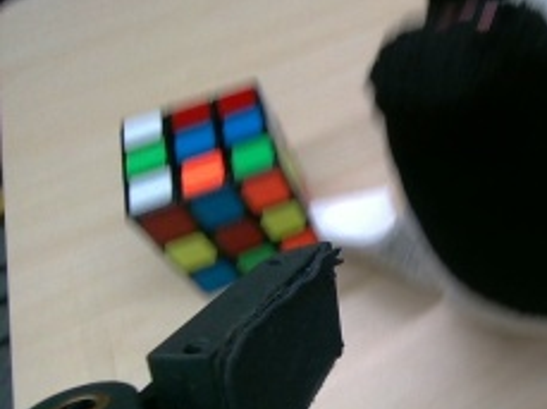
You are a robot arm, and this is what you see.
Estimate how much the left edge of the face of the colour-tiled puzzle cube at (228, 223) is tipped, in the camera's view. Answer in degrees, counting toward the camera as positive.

6

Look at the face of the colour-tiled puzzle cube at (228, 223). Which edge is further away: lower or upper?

Lower.

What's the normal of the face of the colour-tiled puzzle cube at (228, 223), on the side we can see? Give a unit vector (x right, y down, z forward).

x=0.13, y=0.64, z=-0.75

